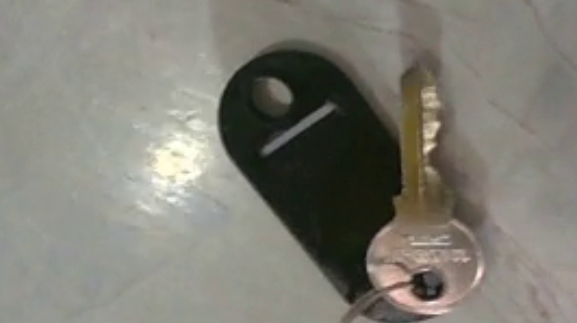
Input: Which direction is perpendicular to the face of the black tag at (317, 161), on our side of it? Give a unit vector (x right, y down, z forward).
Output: [-0.29, 0.34, -0.90]
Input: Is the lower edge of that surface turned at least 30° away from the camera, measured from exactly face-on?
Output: no
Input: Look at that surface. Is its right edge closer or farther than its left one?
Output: closer
